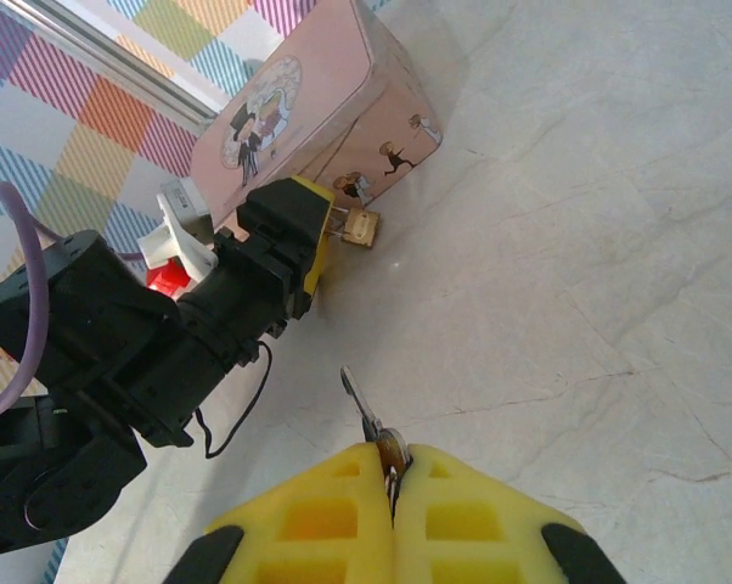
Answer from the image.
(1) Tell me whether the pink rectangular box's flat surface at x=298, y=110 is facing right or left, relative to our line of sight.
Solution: left
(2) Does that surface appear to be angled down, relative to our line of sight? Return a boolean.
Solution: false
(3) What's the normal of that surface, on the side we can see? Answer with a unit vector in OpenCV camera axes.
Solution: x=-0.67, y=-0.35, z=-0.65
